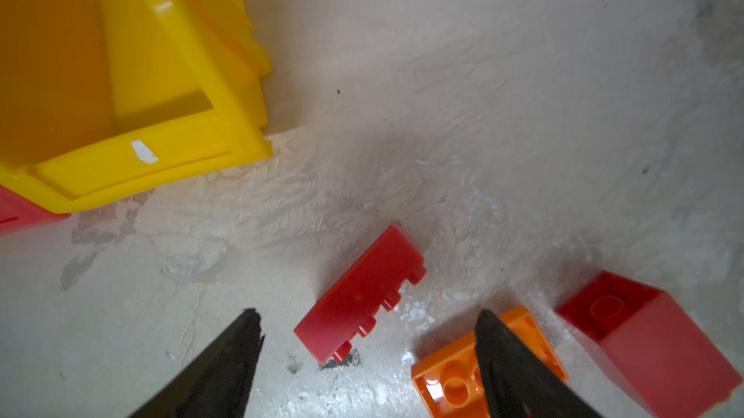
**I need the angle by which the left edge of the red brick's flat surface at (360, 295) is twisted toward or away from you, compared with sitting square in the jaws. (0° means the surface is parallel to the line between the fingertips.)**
Away by 7 deg

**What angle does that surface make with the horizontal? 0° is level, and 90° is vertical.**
3 deg

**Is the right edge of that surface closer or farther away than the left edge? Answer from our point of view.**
Closer

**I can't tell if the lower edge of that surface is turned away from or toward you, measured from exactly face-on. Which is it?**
Away

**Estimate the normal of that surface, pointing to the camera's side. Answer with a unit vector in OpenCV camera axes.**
[-0.09, 0.07, -0.99]

